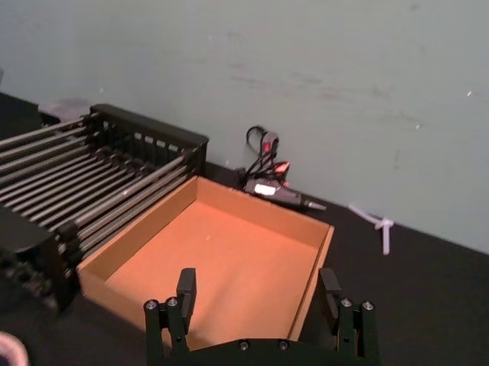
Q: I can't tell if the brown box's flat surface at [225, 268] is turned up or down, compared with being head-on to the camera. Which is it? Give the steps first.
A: Normal (right, down, forward): x=0.13, y=-0.85, z=-0.52
Result: Up
